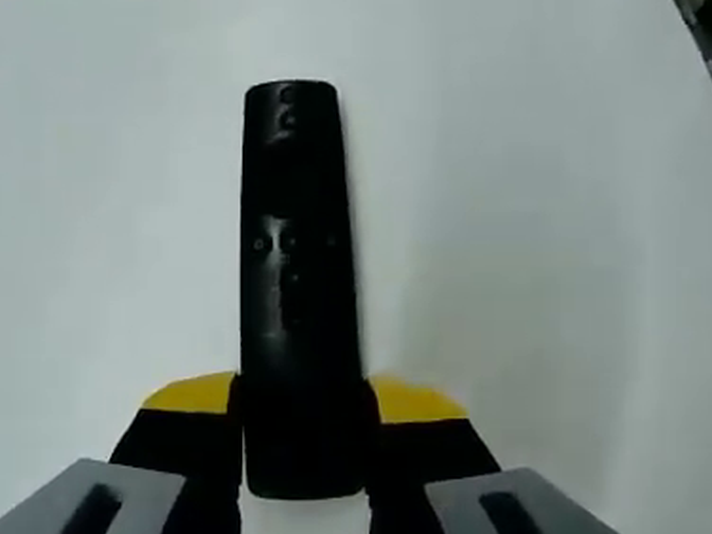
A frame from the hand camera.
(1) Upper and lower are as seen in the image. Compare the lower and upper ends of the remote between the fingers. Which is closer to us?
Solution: lower
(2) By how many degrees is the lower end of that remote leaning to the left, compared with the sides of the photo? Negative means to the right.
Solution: -3
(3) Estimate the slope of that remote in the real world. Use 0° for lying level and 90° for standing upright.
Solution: 4 degrees
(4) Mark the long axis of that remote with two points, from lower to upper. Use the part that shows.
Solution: (309, 500) and (286, 80)
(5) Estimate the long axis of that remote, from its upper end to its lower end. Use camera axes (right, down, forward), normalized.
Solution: (0.11, 0.96, -0.25)
